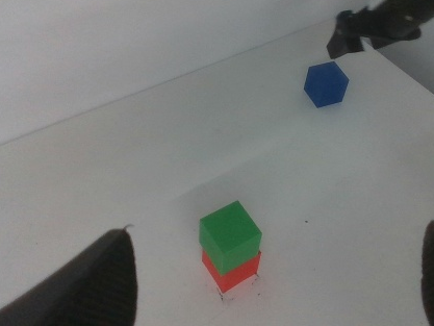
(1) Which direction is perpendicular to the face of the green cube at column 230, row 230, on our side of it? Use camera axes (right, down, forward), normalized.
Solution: (-0.01, -0.59, -0.81)
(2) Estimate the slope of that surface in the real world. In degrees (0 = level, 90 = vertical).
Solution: 2°
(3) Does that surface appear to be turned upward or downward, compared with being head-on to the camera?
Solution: up
